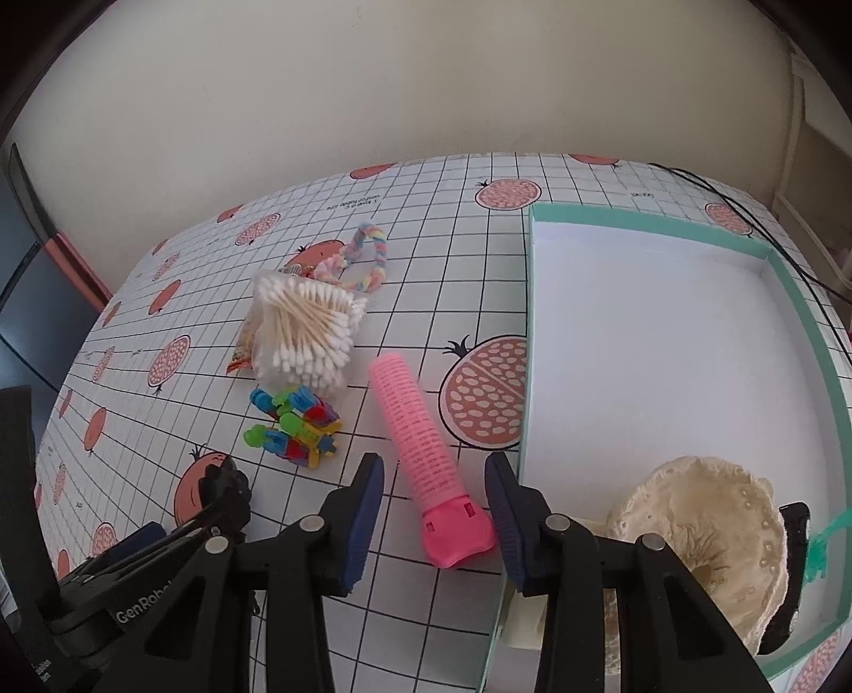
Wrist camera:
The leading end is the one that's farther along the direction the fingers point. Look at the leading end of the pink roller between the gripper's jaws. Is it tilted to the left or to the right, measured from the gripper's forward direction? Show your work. Ends: upper (383,355); lower (469,560)
Axis, lower to upper (right, down, forward): (-0.35, -0.66, 0.67)
Fingers: (0.01, -0.17, 0.99)
Result: left
